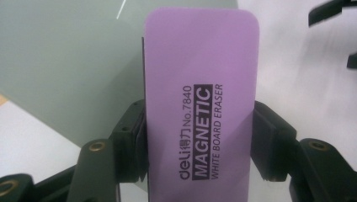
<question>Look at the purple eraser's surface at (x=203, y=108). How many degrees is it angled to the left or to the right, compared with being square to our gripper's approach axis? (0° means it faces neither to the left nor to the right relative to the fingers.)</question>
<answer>right by 4°</answer>
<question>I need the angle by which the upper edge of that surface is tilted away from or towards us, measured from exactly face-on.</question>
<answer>towards by 11°</answer>
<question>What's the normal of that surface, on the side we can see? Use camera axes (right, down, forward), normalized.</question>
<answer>(0.07, 0.14, -0.99)</answer>
